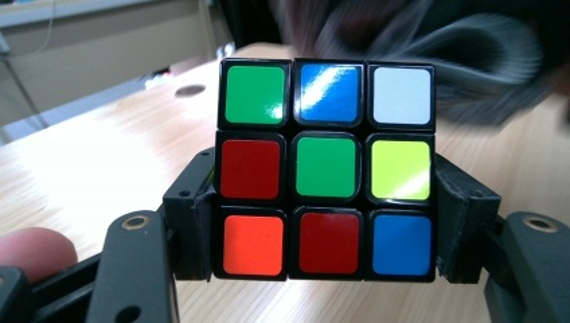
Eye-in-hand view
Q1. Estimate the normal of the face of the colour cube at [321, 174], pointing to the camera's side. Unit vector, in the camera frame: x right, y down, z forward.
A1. [-0.03, -0.06, -1.00]

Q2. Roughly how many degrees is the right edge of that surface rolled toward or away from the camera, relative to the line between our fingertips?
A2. toward by 2 degrees

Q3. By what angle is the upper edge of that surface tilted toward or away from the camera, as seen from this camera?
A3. away by 1 degree

